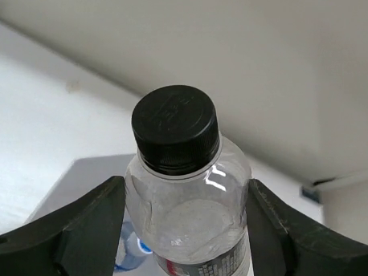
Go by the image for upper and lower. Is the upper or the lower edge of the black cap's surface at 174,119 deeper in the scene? the upper edge
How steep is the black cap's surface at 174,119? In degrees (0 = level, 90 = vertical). 48 degrees
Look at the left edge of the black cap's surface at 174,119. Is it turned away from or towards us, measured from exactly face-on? away from us
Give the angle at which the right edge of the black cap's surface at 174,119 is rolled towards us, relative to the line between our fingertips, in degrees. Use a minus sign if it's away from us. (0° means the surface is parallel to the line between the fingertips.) 6
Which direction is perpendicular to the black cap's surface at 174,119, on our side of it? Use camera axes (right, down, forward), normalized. [-0.15, -0.68, -0.72]
